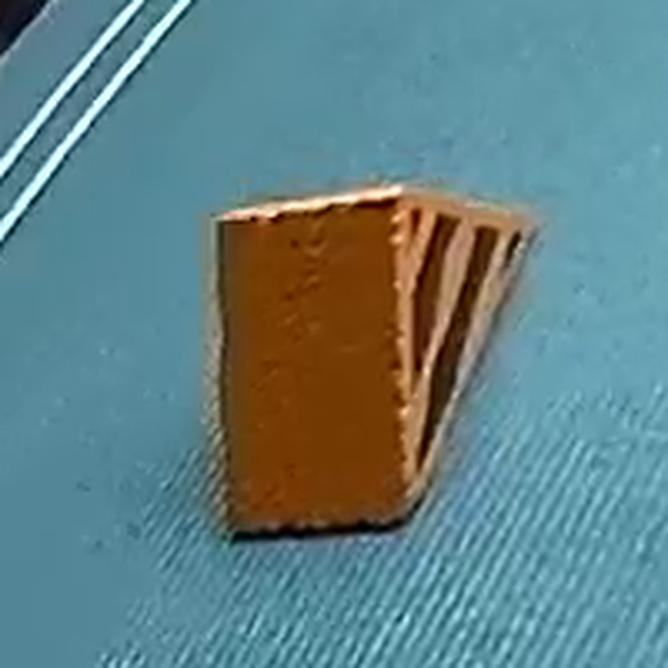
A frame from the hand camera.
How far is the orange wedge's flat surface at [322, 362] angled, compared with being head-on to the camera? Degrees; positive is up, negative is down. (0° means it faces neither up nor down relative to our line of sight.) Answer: 2
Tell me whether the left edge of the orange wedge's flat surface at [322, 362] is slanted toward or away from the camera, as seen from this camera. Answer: Away
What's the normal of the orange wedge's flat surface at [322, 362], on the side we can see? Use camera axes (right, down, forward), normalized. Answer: (-0.51, -0.04, -0.86)
